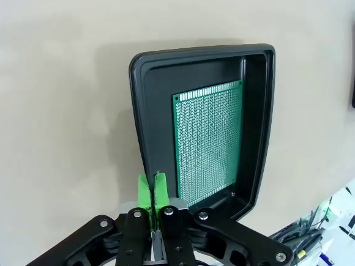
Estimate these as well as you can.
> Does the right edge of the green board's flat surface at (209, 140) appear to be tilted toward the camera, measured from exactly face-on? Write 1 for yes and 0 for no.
0
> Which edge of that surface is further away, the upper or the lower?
lower
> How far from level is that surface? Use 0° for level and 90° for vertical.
12 degrees
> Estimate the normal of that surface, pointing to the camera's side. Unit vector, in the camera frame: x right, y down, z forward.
x=0.53, y=0.35, z=-0.77
